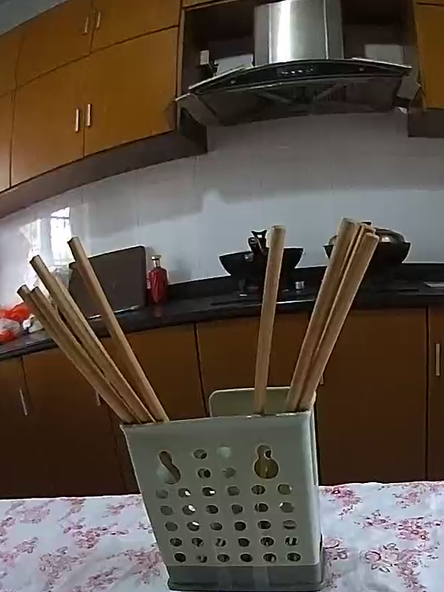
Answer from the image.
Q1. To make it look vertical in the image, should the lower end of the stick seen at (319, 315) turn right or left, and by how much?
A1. Turn it 18° right.

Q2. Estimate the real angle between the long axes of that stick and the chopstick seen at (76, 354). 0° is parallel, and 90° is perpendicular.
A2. 40°.

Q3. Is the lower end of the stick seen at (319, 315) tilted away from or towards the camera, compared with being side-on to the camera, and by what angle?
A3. 24° away.

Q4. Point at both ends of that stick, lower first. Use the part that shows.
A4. (289, 411) and (352, 220)

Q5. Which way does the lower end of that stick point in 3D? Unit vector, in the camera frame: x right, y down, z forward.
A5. (-0.17, 0.90, 0.39)

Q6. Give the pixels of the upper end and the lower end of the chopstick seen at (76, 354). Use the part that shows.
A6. (24, 283) and (131, 424)

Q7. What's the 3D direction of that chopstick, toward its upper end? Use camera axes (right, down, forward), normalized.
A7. (-0.50, -0.83, -0.24)

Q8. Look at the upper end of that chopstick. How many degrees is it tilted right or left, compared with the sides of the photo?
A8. 37° left.

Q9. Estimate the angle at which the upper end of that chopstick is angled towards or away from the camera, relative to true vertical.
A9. 4° towards.

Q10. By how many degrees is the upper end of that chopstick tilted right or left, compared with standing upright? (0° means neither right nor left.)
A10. 27° left.

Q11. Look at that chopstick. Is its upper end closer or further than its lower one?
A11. Closer.

